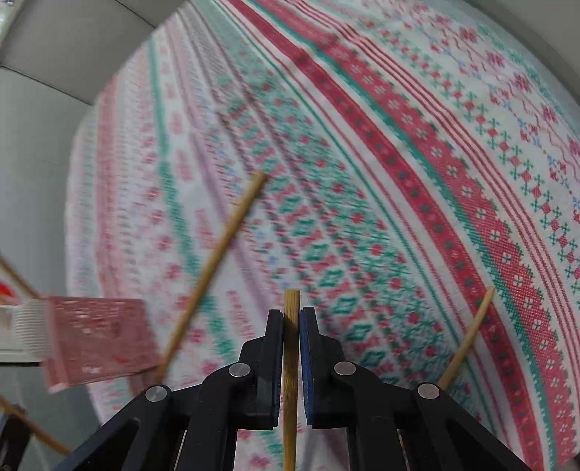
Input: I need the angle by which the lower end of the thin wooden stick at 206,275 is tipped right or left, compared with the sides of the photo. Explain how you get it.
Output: Ends: lower 157,381; upper 263,172
Result: left by 27°
